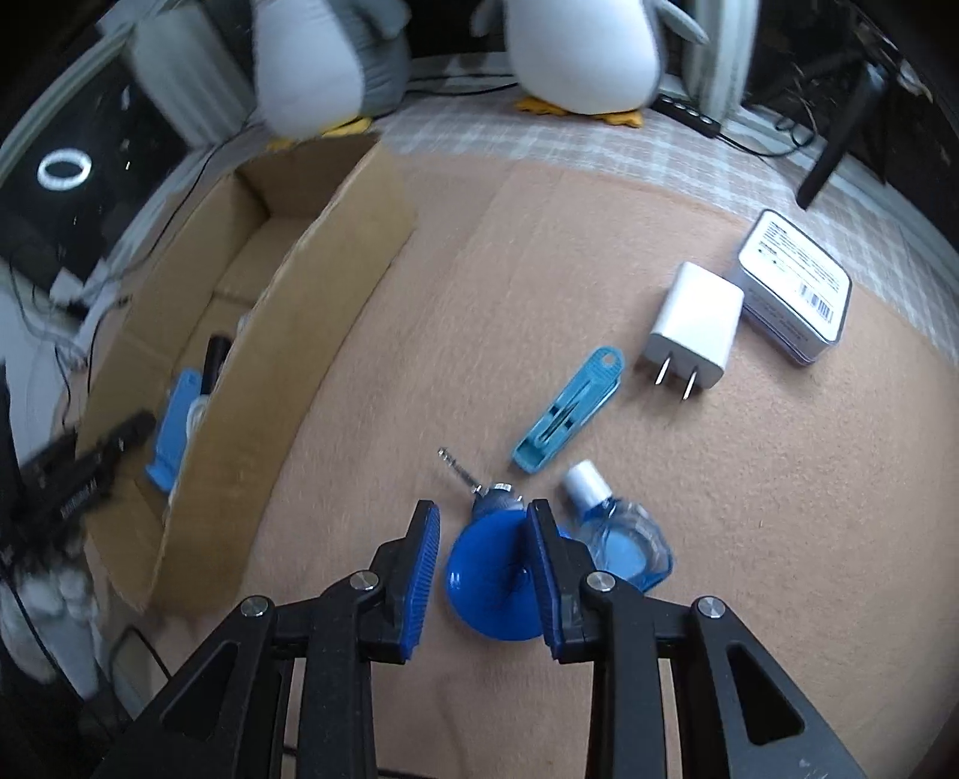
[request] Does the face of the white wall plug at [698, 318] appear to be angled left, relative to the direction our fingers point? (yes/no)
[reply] yes
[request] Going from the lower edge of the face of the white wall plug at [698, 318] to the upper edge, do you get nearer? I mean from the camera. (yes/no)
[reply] no
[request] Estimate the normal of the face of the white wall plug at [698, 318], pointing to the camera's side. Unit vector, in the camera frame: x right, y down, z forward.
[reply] (-0.19, -0.38, -0.91)
